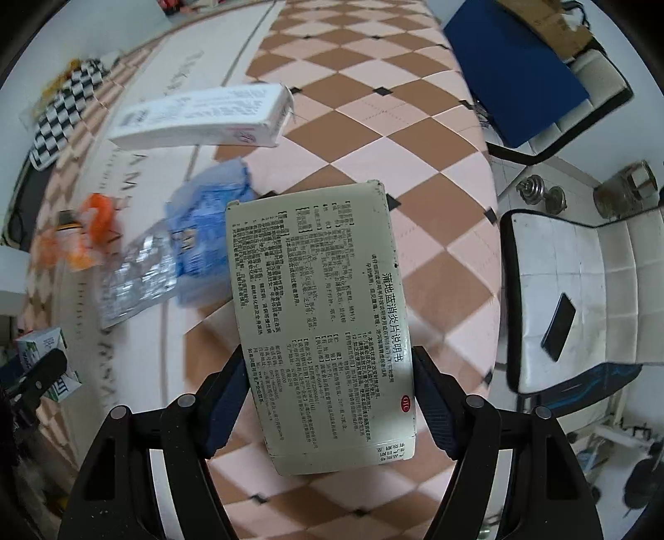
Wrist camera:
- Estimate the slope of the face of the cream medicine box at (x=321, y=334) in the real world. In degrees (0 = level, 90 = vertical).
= 6 degrees
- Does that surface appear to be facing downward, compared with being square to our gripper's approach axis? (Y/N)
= N
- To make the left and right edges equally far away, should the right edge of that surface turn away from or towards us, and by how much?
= turn it away from us by 2 degrees
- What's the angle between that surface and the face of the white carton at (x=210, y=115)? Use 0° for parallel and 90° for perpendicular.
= 5 degrees
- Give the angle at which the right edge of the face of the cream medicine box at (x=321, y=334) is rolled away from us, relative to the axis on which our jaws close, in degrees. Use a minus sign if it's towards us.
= -1
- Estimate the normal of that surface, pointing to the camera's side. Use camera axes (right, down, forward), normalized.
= x=0.00, y=-0.09, z=-1.00
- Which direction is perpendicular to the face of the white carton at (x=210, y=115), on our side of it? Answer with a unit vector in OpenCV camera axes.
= x=-0.06, y=-0.15, z=-0.99
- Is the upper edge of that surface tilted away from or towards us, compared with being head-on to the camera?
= away
